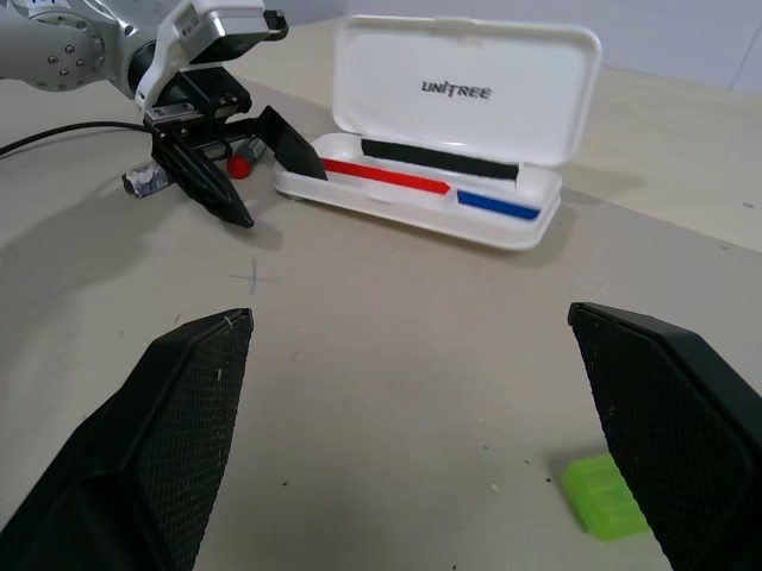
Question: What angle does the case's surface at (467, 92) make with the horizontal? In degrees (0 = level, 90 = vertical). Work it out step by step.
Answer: Normal (right, down, forward): x=-0.48, y=0.36, z=-0.80
Up: x=0.01, y=-0.78, z=-0.63
Result: 78°

